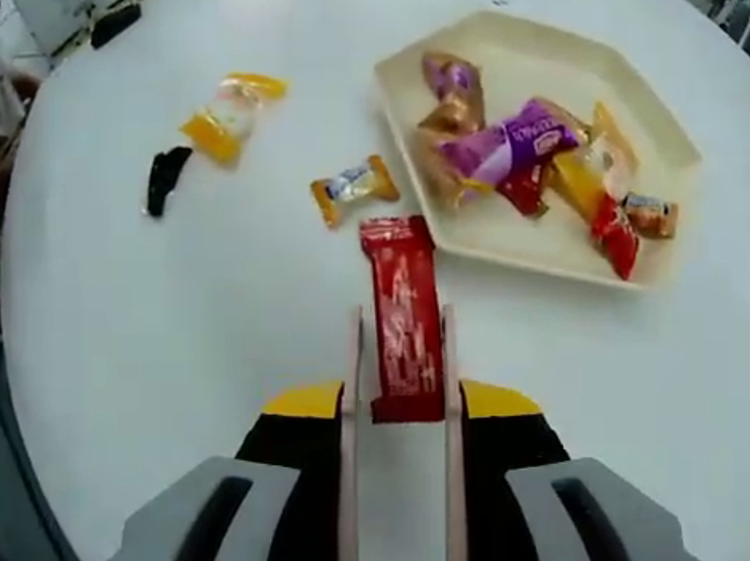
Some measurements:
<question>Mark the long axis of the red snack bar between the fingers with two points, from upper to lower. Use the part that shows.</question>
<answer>x=402, y=216 and x=414, y=423</answer>
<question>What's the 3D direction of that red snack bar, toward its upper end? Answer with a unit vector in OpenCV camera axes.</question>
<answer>x=-0.02, y=-0.94, z=0.35</answer>
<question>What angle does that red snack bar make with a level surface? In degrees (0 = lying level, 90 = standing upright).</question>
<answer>4°.</answer>
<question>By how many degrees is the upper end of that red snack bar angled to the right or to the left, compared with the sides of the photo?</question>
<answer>3° left.</answer>
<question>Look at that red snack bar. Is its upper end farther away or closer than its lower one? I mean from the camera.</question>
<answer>Farther away.</answer>
